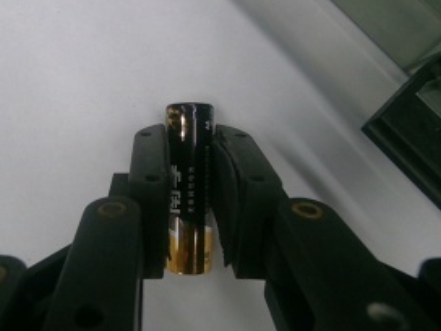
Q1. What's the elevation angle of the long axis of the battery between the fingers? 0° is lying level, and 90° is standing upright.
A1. 4 degrees

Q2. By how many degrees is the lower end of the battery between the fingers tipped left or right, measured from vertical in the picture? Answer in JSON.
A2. {"direction": "none", "degrees": 0}

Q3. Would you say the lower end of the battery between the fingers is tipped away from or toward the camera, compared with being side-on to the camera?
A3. Away

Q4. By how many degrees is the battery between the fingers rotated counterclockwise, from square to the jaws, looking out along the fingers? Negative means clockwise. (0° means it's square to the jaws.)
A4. 0

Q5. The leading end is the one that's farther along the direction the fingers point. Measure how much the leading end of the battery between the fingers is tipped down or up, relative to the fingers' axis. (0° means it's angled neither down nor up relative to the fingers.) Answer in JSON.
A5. {"direction": "up", "degrees": 75}

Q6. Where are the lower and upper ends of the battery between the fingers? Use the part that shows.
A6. x=190, y=273 and x=190, y=103

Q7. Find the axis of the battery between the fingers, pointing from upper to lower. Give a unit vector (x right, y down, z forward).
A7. (-0.01, 0.99, 0.11)

